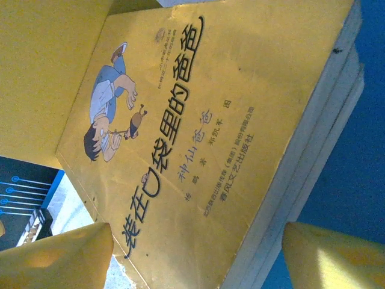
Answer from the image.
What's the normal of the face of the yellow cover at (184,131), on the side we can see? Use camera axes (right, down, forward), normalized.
(-0.67, -0.22, -0.71)
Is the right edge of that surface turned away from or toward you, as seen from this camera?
Toward
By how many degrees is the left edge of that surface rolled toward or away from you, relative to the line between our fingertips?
Away by 41 degrees
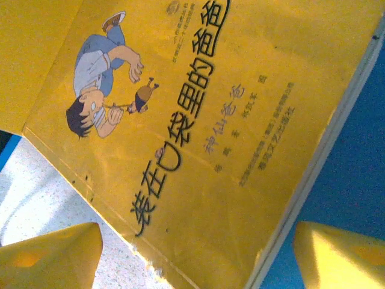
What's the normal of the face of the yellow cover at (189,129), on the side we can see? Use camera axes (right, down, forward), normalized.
(-0.50, -0.24, -0.83)
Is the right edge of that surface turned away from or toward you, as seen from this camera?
Toward
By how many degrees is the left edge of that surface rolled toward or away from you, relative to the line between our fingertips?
Away by 29 degrees
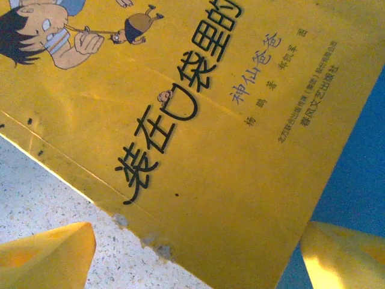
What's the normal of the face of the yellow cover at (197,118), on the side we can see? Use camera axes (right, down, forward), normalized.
(-0.11, -0.29, -0.95)
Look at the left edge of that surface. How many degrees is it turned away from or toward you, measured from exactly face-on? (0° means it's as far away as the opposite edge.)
Away by 5 degrees
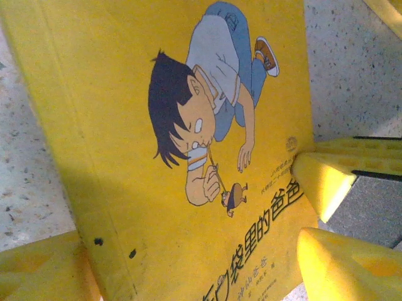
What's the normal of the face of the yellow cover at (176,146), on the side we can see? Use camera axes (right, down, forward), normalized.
(0.69, 0.07, -0.72)
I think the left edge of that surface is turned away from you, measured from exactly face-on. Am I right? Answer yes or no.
No
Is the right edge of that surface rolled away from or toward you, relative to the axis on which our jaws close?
Away
